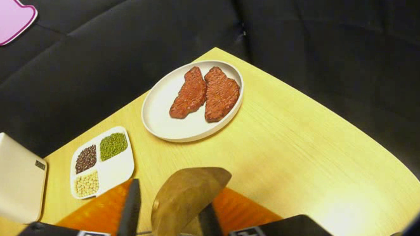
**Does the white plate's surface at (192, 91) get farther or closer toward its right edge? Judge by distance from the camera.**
Closer.

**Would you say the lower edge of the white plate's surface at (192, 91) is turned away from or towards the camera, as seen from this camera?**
Towards the camera.

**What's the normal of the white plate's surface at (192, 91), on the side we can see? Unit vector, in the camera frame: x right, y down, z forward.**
[-0.37, -0.57, -0.74]

